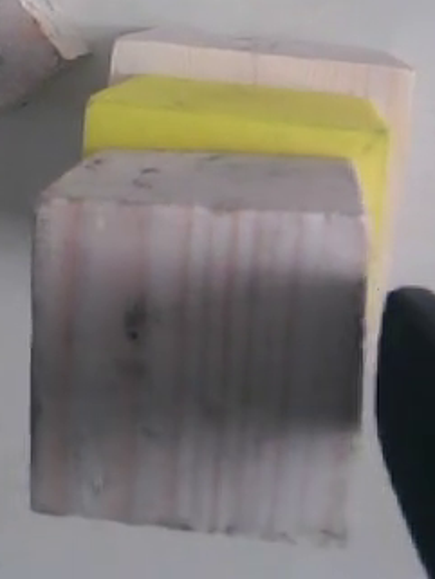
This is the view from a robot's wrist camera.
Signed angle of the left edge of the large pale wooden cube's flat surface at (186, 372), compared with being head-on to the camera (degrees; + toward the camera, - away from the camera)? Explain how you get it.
Normal (right, down, forward): x=-0.11, y=0.28, z=-0.95
Result: -9
